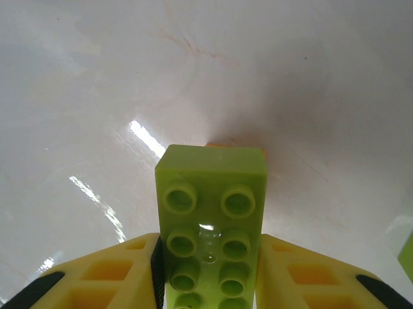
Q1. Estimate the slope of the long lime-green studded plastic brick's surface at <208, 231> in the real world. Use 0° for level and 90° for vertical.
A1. 10°

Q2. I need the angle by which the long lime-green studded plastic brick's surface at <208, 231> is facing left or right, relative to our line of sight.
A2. 7° left

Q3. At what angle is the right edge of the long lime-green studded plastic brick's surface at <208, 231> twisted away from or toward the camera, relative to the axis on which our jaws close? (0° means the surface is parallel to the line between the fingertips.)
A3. 6° toward the camera

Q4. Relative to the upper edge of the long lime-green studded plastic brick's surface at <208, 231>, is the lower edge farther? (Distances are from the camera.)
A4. Yes

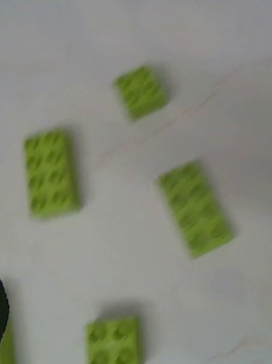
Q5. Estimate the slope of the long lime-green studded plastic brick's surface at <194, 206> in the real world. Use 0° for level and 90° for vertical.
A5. 2°

